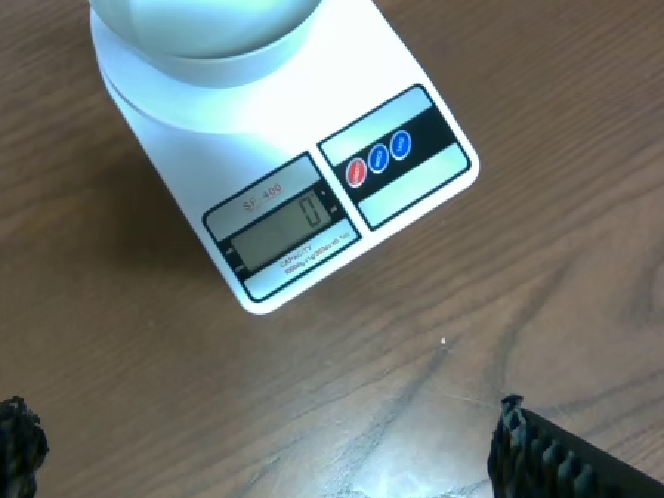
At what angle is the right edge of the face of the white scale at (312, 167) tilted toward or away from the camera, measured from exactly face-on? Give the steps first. Normal (right, down, forward): (0.16, -0.09, -0.98)
Result: Away by 7°
